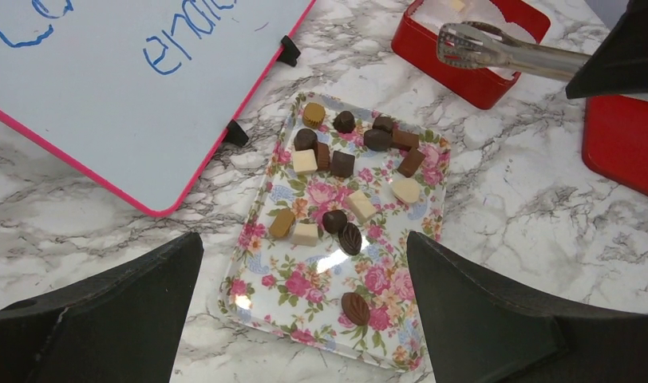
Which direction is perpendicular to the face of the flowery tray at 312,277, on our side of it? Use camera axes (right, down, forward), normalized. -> (0.17, -0.40, -0.90)
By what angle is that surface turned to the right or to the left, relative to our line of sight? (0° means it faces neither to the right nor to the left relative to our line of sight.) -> 8 degrees to the right
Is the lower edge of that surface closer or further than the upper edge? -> closer
